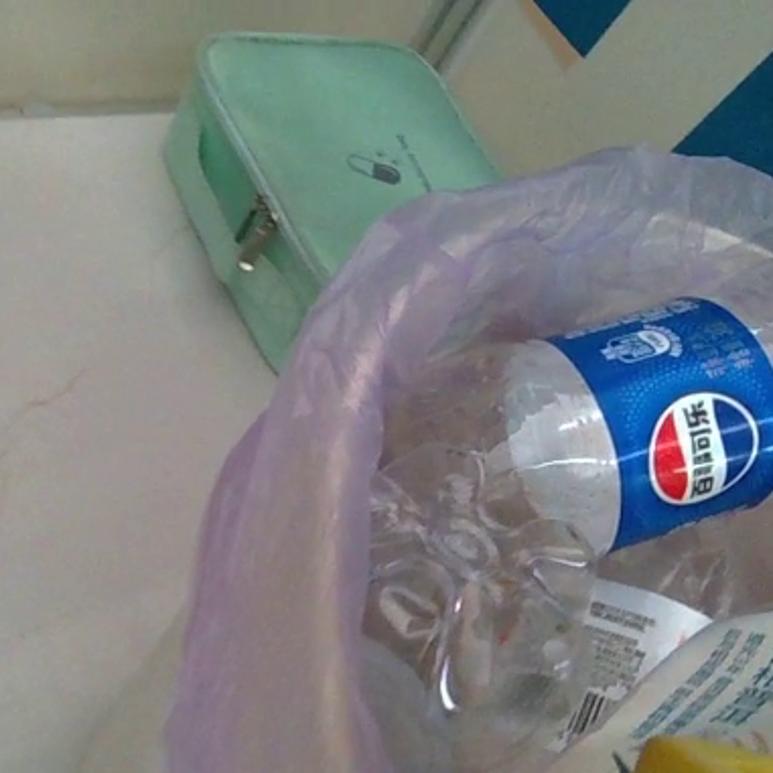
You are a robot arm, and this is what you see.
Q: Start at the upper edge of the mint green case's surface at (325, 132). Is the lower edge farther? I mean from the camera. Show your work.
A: Normal (right, down, forward): x=0.51, y=-0.51, z=-0.69
Result: nope
